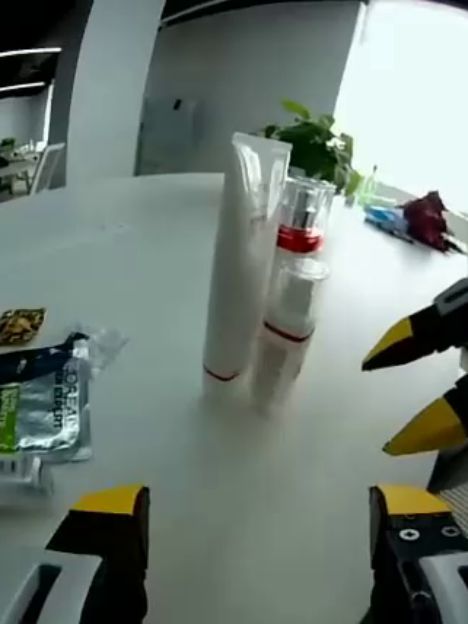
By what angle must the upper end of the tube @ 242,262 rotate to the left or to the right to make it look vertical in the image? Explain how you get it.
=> Ends: upper 265,137; lower 223,390
Result: Turn it 10° left.
